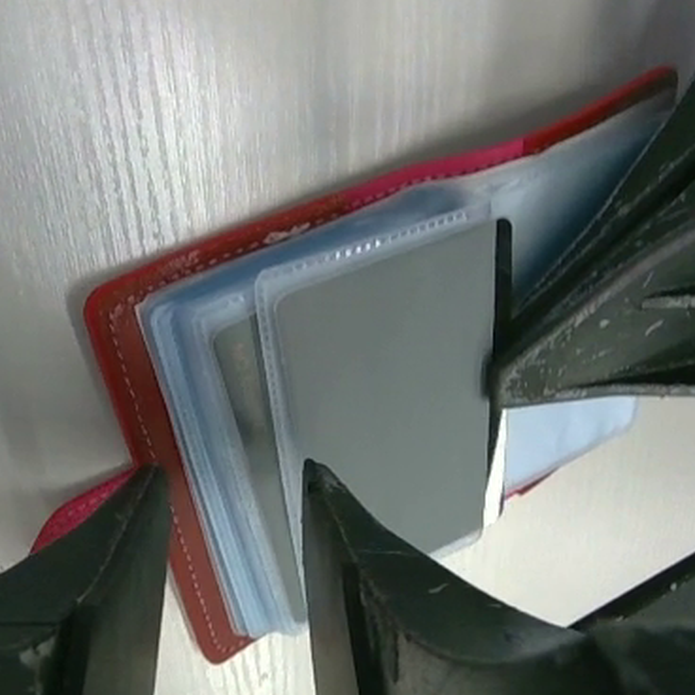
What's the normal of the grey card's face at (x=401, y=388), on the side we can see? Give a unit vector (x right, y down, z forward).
x=0.53, y=0.35, z=-0.78
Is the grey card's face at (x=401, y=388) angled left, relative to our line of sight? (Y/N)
N
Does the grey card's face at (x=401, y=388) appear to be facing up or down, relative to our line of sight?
down
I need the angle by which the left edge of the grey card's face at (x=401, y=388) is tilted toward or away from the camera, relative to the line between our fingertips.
25° toward
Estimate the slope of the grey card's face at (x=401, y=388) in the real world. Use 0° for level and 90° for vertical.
4°
